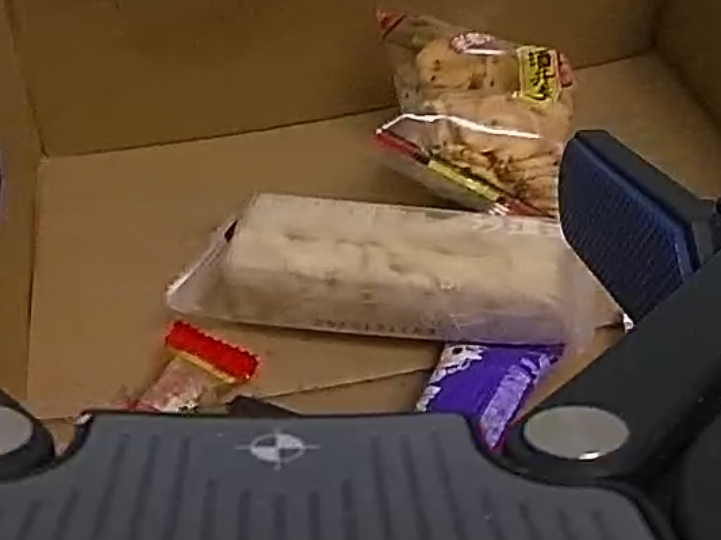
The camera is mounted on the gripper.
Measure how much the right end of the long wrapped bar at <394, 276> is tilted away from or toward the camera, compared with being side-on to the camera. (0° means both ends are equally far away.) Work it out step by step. Ends: right <619, 289>; left <171, 250>
Axis, left to right (right, down, forward): (0.98, 0.10, -0.19)
Result: 9° toward
